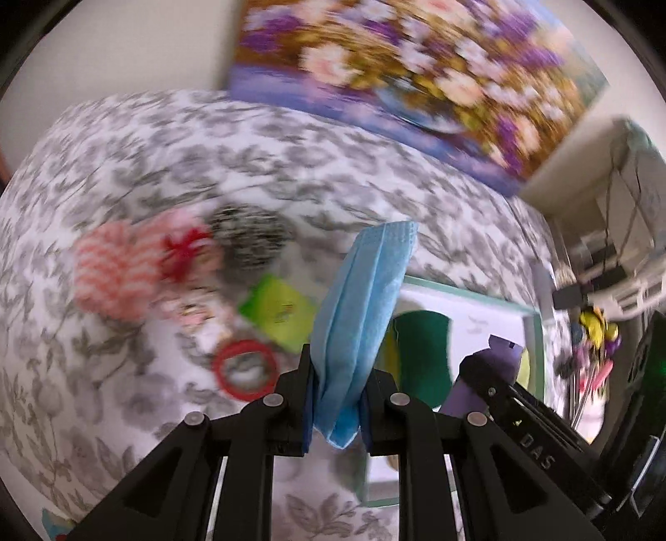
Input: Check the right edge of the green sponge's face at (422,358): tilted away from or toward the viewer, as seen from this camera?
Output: away
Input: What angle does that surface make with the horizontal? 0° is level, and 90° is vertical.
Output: 2 degrees
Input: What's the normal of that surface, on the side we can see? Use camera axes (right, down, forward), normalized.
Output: [0.24, -0.37, -0.90]
